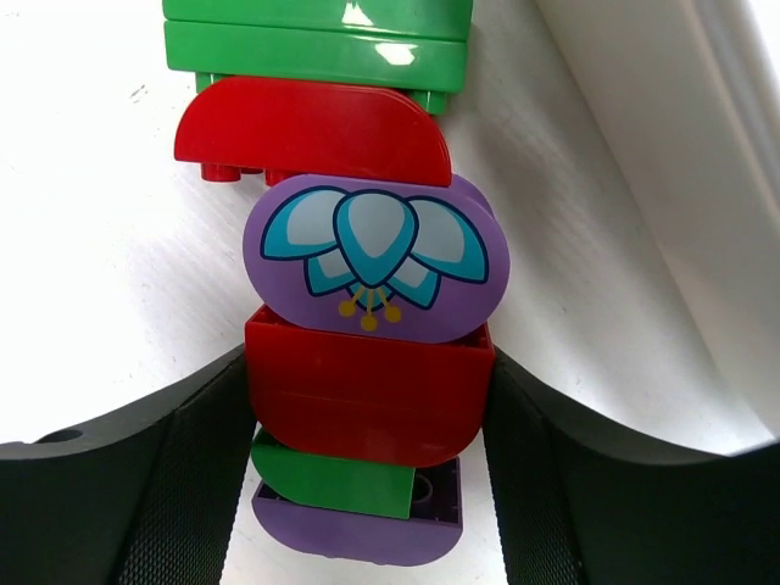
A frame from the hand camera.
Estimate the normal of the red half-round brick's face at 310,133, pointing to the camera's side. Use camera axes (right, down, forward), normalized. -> [-0.10, 0.32, -0.94]
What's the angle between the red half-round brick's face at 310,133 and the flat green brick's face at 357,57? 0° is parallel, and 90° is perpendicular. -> 3 degrees
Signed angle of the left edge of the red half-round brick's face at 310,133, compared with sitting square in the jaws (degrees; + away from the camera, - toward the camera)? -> 6
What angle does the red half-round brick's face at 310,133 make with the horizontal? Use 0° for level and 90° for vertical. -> 2 degrees
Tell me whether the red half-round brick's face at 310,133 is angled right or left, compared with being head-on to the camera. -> left
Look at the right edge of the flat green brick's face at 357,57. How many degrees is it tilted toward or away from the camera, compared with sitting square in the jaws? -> 3 degrees toward the camera
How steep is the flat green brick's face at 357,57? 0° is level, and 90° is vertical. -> 4 degrees
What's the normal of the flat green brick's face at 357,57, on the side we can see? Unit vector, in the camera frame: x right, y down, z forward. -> [-0.05, 0.32, -0.95]
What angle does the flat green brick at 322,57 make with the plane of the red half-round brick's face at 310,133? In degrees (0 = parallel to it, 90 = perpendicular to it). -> 2 degrees
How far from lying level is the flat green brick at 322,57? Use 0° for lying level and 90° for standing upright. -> 3 degrees
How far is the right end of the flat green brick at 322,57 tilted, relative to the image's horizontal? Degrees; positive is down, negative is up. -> 5
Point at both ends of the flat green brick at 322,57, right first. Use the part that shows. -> 465,71 and 166,43
